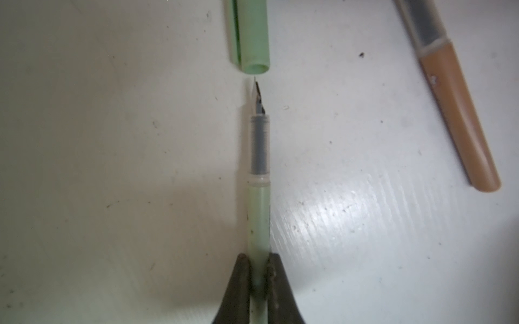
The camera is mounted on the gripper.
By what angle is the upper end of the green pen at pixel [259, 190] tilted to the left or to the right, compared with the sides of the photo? 0 deg
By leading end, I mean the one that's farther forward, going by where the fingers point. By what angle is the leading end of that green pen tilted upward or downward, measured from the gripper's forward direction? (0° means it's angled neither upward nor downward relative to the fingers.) 64 deg upward
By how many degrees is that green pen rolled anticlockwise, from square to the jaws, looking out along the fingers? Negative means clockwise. -1
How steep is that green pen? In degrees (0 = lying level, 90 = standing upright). 5 deg
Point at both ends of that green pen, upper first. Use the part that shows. [260, 80] and [257, 323]
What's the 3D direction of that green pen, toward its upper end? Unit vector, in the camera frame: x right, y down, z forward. [0.01, -1.00, -0.02]
